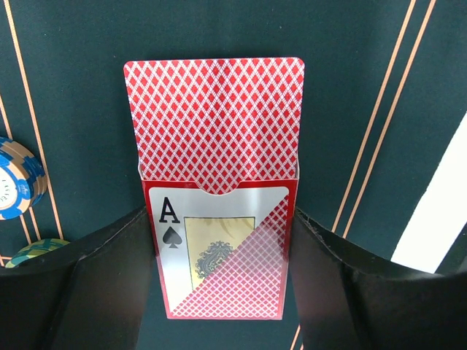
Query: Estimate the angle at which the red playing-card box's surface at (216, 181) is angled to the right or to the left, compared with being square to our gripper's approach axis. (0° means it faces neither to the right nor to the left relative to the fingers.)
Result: left by 1 degree
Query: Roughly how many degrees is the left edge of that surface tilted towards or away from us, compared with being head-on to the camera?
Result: away by 5 degrees
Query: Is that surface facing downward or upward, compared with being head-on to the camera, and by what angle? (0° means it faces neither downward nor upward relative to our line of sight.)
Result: down by 27 degrees
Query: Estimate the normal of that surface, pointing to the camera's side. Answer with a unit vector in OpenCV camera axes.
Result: x=-0.03, y=0.43, z=-0.90
